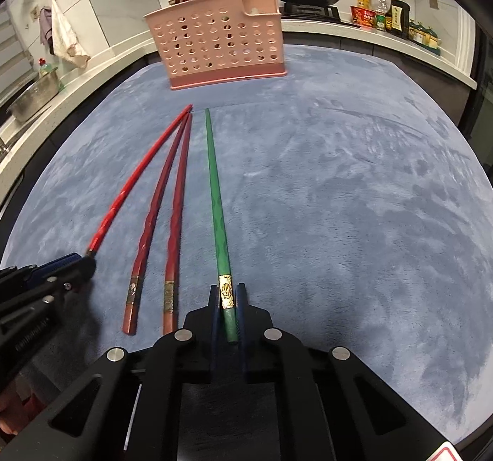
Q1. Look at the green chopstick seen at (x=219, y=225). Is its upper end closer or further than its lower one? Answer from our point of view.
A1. further

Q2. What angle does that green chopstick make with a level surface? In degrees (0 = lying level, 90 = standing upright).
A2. 0°

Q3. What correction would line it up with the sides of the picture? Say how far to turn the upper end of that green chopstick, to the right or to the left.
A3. turn it 6° right

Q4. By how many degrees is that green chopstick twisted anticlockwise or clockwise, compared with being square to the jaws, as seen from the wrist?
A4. 9° anticlockwise

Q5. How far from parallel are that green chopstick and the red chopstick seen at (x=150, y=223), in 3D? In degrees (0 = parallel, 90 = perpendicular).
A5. 10°

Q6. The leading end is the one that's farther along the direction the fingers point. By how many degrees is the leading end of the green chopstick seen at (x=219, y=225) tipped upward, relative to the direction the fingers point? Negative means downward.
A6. 46

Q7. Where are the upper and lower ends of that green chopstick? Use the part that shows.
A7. (x=207, y=108) and (x=232, y=342)

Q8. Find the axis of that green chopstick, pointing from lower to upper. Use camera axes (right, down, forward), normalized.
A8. x=-0.15, y=-0.85, z=0.51

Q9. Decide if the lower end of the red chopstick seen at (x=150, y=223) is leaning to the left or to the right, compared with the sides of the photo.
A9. left

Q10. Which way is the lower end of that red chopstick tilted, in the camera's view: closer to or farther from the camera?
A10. closer

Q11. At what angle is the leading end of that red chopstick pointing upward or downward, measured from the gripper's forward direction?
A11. 47° up

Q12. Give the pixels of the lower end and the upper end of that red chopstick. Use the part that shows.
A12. (x=127, y=334) and (x=187, y=115)

